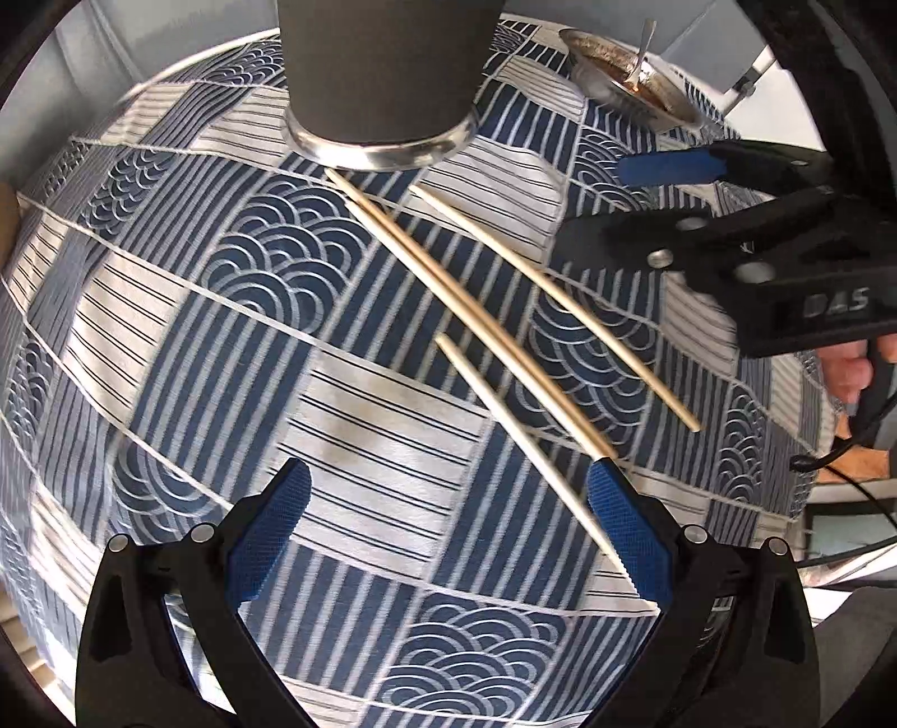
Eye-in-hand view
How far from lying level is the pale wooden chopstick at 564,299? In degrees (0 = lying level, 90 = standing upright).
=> 0 degrees
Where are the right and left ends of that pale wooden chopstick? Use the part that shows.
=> 699,431 and 411,186
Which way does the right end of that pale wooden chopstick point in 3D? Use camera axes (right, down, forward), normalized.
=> [0.79, 0.62, 0.00]
